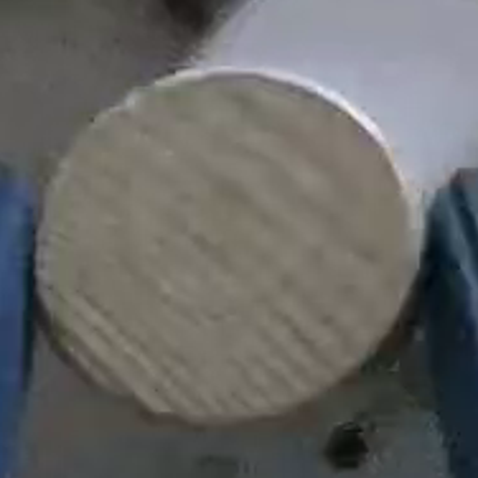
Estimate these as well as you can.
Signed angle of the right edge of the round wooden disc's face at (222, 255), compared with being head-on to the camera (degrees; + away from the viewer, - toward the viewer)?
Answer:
-8
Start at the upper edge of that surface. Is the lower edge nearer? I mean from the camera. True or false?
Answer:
true
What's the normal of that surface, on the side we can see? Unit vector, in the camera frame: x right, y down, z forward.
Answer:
x=-0.12, y=-0.28, z=-0.95
